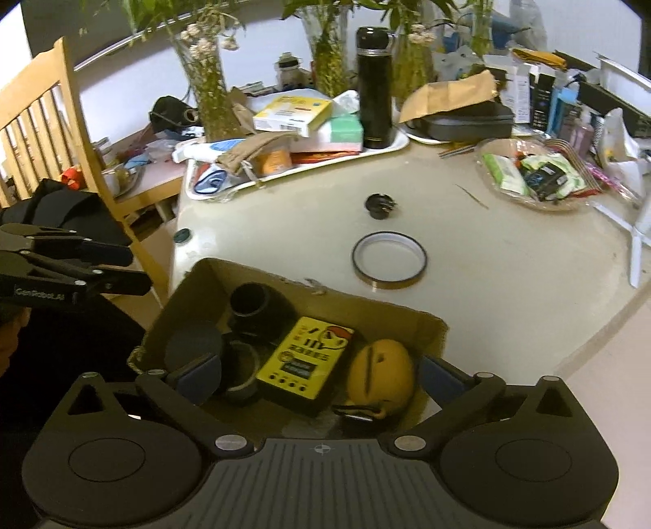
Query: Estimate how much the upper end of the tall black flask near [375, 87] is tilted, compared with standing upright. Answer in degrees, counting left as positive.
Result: -1
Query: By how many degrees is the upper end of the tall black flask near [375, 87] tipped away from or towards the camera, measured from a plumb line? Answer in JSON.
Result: {"direction": "away", "degrees": 1}
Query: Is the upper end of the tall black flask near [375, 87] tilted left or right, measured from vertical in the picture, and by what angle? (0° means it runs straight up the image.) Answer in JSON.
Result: {"direction": "left", "degrees": 2}
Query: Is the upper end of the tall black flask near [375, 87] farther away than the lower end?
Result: No
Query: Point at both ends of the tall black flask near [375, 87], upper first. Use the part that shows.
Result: [372, 27] and [377, 148]
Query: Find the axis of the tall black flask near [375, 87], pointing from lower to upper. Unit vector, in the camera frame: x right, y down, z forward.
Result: [-0.09, -0.67, -0.73]
